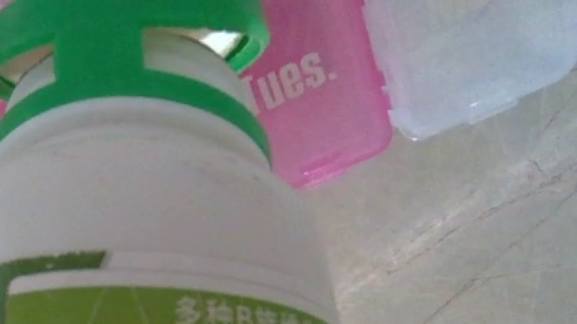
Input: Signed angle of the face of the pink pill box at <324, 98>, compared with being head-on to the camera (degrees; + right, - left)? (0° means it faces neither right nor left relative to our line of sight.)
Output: 14
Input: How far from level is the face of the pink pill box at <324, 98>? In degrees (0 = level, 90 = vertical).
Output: 3°
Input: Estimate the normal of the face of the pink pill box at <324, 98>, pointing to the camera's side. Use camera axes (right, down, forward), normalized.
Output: (0.19, 0.20, -0.96)
